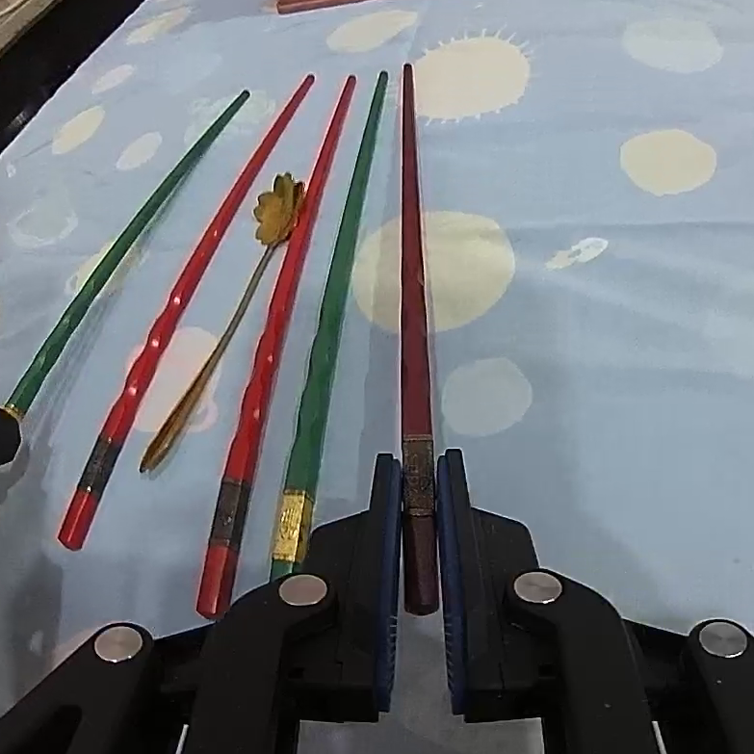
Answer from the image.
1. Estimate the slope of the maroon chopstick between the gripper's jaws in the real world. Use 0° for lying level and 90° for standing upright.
10 deg.
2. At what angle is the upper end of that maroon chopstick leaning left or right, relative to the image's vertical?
2 deg left.
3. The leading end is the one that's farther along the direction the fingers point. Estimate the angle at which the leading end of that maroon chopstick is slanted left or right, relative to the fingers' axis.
2 deg left.
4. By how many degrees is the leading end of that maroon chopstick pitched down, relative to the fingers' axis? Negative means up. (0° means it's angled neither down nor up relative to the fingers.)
-30
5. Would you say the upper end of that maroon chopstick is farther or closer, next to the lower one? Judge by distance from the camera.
Farther.
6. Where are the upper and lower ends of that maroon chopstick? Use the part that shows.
x=406, y=64 and x=423, y=615
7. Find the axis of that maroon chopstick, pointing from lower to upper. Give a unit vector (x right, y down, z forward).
[0.02, -0.76, 0.65]
